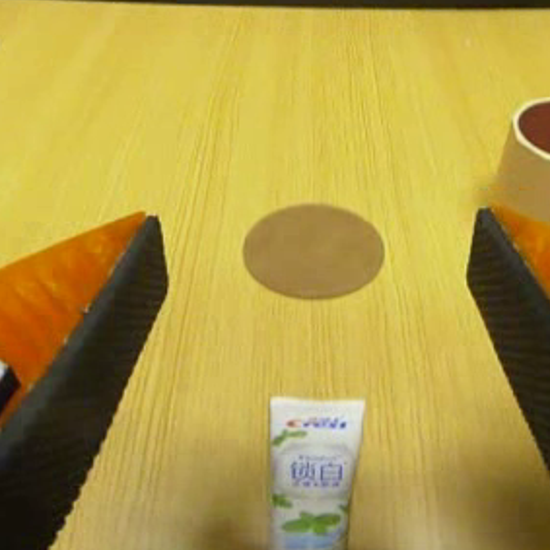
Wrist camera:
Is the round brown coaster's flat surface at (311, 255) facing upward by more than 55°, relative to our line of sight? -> no
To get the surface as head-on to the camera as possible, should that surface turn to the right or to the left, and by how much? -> turn it 2° left
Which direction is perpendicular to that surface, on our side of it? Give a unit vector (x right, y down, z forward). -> x=-0.01, y=-0.54, z=-0.84
